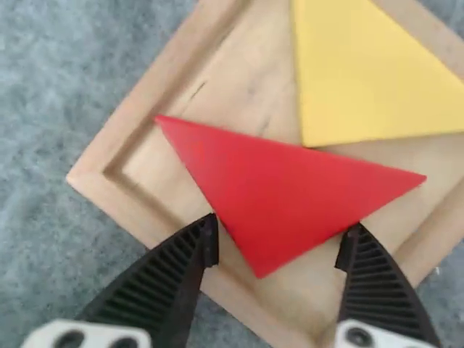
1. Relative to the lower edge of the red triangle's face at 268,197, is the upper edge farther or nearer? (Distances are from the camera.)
Nearer.
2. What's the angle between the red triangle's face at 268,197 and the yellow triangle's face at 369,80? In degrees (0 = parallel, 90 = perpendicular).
4 degrees.
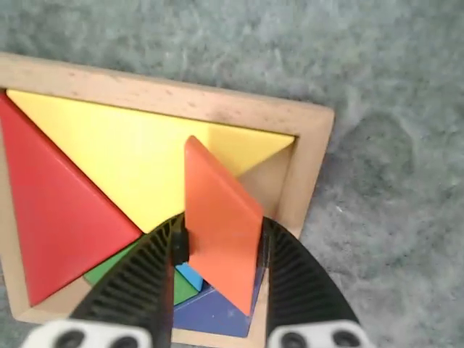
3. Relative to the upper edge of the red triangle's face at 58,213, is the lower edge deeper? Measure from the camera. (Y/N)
Y
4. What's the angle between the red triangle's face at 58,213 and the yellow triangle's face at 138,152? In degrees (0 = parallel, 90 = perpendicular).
2 degrees.
